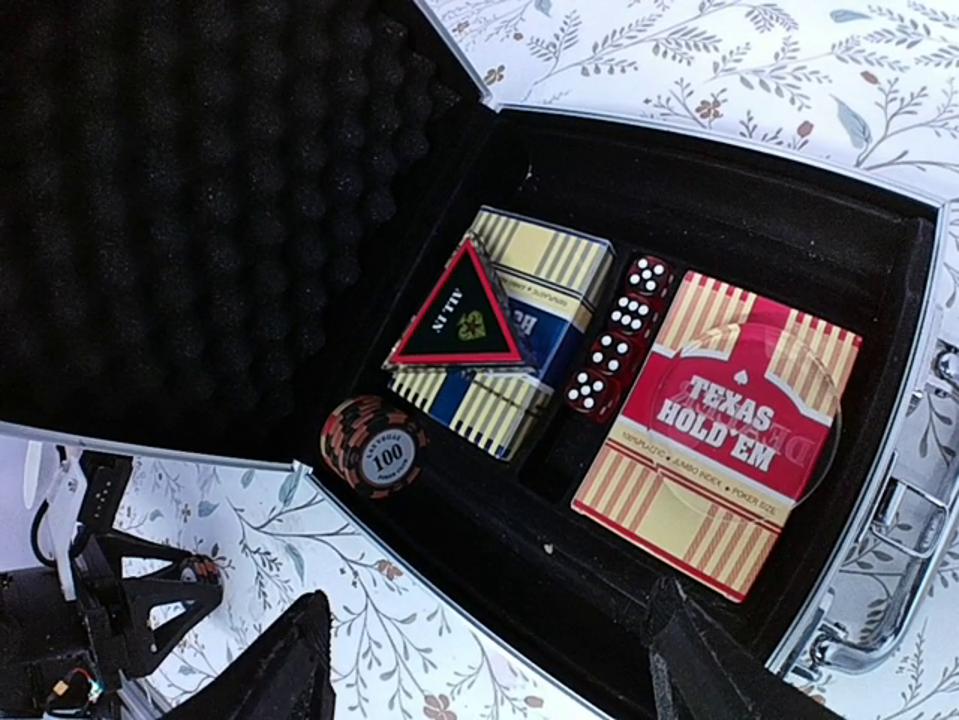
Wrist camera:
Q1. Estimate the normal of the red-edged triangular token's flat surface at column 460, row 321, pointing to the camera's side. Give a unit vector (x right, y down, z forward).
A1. [-0.50, -0.28, -0.82]

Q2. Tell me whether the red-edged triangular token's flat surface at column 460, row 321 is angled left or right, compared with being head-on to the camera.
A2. Left

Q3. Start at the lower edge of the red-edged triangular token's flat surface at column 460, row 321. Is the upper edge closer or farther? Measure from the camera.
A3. Farther

